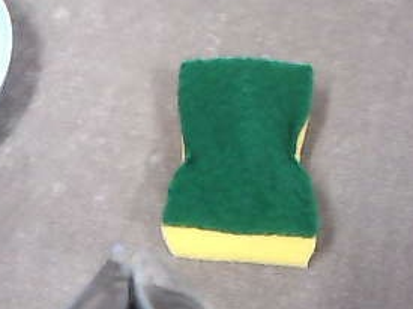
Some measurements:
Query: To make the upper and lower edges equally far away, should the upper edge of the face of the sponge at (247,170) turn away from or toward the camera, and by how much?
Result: turn it toward the camera by 33°
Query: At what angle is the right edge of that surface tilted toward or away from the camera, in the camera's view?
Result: away from the camera by 3°
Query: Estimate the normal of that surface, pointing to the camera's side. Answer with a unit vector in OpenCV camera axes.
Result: x=-0.01, y=-0.56, z=-0.83
